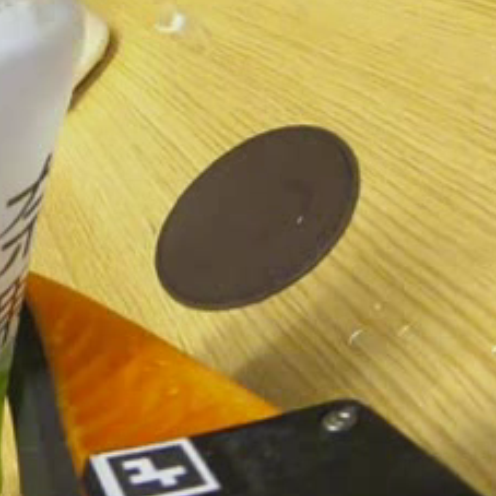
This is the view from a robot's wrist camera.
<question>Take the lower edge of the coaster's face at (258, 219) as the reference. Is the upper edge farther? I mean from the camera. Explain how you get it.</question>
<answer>Normal (right, down, forward): (-0.52, -0.44, -0.74)
Result: Yep</answer>
